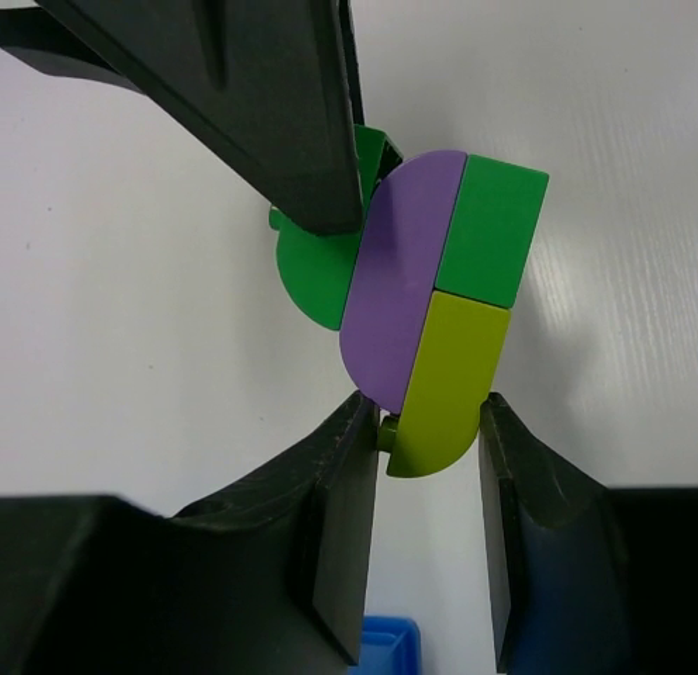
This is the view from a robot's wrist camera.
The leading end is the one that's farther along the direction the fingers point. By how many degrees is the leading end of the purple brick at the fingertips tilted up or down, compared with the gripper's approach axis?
46 degrees up
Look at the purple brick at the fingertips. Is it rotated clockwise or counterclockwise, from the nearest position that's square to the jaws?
Clockwise
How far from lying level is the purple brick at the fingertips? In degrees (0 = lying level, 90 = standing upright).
9 degrees
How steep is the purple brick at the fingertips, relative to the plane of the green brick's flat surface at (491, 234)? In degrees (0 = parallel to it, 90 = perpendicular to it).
1 degree
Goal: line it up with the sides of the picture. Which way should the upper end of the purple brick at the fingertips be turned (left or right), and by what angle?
Turn it 15 degrees left
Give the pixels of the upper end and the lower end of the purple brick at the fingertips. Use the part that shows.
(432, 143) and (361, 405)
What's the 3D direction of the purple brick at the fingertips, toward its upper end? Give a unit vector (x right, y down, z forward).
[0.25, -0.96, -0.15]
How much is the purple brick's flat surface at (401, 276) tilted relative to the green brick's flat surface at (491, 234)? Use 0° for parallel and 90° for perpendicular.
4 degrees
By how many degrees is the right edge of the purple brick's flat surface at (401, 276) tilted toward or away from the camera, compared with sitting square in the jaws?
2 degrees toward the camera
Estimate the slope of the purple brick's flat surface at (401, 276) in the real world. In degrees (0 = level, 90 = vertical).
17 degrees
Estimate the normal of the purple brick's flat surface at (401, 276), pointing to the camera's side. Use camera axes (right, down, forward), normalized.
[-0.22, 0.09, -0.97]
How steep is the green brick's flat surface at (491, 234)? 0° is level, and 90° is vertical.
20 degrees
